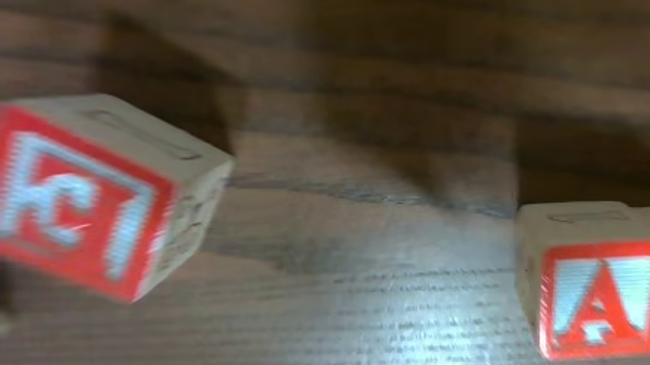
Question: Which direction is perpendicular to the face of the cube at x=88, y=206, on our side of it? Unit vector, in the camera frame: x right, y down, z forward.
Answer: [-0.19, 0.24, -0.95]

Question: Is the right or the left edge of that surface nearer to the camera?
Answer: The right edge.

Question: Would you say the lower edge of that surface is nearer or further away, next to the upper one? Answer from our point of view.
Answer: Further away.

